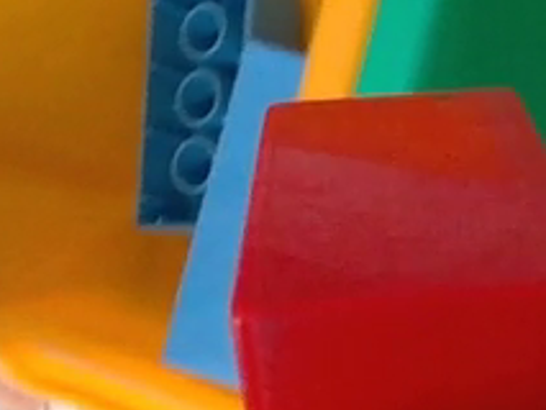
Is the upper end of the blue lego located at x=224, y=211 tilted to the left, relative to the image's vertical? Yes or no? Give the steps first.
Ends: upper x=263, y=44; lower x=187, y=376
Result: no

